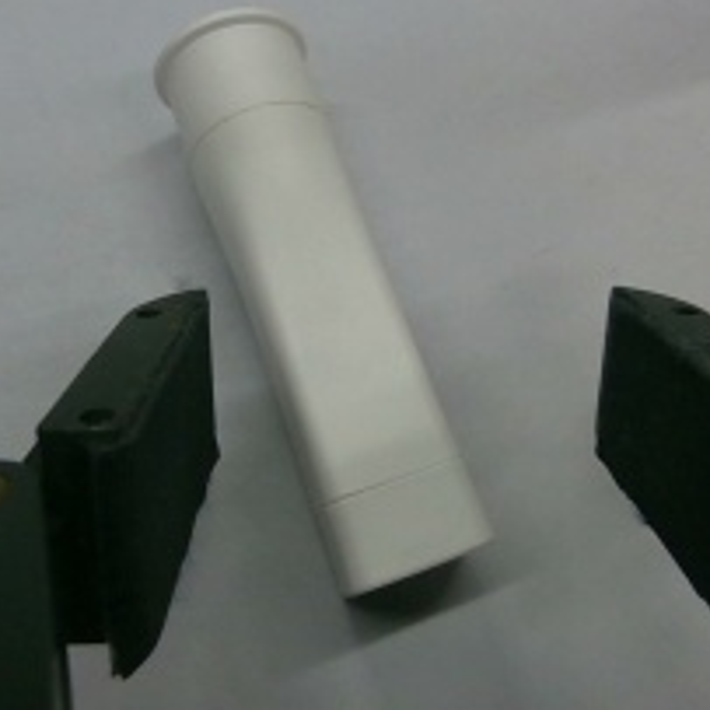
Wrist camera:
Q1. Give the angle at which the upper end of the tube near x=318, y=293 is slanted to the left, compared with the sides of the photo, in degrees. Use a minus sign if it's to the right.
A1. 20

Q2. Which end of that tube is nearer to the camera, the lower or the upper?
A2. lower

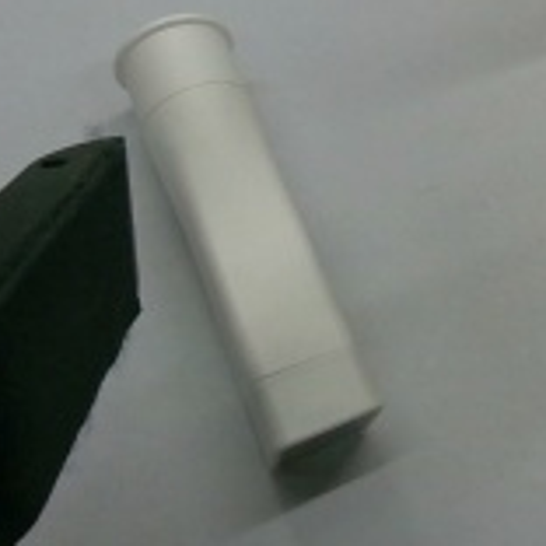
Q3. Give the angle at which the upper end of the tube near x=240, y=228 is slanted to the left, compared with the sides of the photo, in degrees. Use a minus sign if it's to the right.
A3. 22

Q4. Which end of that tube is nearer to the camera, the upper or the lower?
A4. lower

